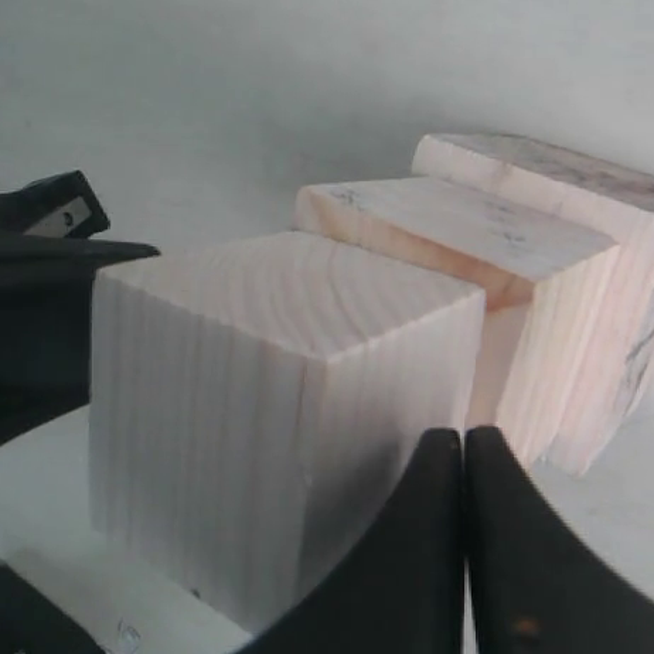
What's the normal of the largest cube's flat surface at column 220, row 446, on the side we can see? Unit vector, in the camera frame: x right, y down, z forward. (-0.59, 0.22, -0.78)
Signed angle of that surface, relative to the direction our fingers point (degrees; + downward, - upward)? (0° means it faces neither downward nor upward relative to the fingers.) -9
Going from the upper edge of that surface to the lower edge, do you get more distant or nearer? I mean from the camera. More distant
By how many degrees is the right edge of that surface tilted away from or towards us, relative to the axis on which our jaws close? Towards by 27 deg
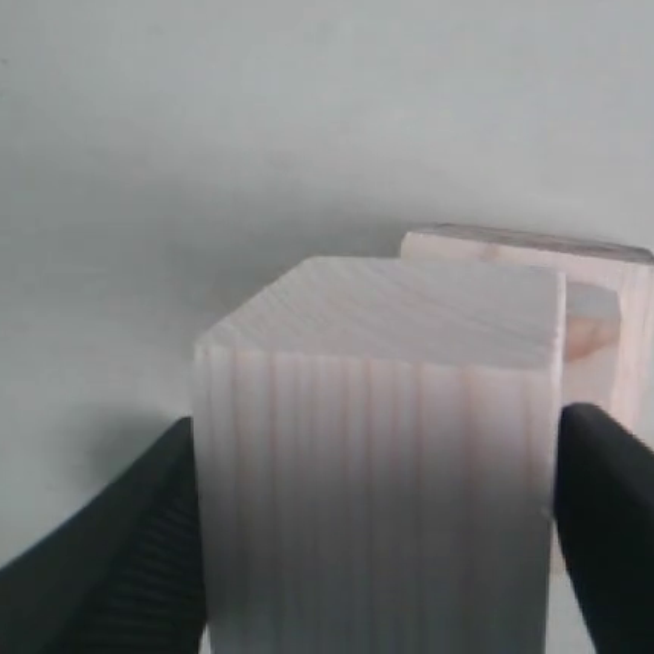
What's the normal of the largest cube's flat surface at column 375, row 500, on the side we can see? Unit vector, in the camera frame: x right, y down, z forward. (-0.20, 0.25, -0.95)
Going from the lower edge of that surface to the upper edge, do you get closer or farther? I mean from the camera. Closer
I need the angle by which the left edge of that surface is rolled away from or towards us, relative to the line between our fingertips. Away by 9 deg
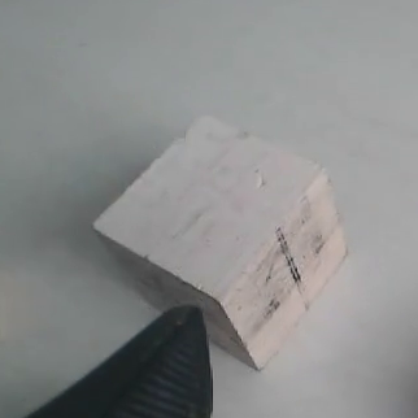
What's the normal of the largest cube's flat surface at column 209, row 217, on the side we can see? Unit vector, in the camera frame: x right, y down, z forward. (-0.29, -0.56, -0.77)
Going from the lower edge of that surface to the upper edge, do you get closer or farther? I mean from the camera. Farther
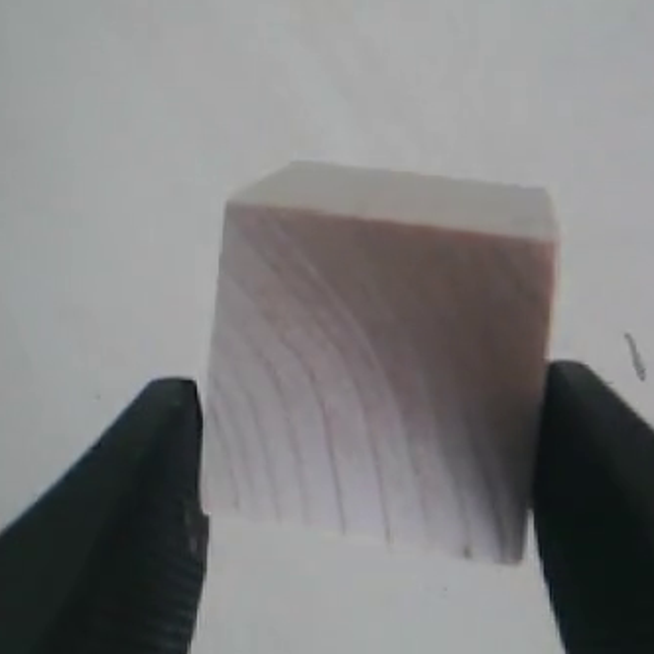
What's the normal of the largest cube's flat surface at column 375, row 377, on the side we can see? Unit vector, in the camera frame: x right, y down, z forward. (-0.20, 0.21, -0.96)
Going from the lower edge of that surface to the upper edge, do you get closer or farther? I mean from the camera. Closer
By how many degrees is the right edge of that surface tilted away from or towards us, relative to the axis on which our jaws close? Towards by 11 deg
